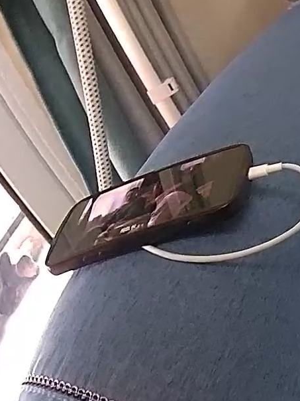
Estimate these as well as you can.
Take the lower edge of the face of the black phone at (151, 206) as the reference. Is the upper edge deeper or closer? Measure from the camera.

deeper

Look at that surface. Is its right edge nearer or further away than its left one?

nearer

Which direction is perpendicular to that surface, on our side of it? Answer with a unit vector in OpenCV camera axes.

[-0.46, -0.76, -0.46]

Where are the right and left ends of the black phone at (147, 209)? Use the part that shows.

(256, 170) and (42, 256)

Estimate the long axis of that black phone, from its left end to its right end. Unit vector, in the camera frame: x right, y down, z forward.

[0.87, -0.30, -0.40]

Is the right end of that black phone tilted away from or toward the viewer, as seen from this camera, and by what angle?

toward by 25 degrees

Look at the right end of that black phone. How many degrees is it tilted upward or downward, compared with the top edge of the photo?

up by 22 degrees

